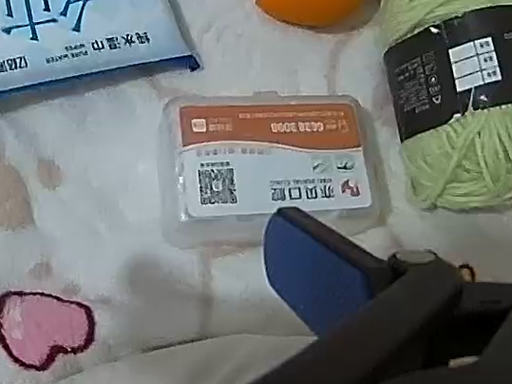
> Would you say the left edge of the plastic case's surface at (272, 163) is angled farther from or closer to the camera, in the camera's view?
Closer
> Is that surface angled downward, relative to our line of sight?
Nope
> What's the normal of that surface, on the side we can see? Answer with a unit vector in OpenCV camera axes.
x=0.28, y=-0.32, z=-0.90
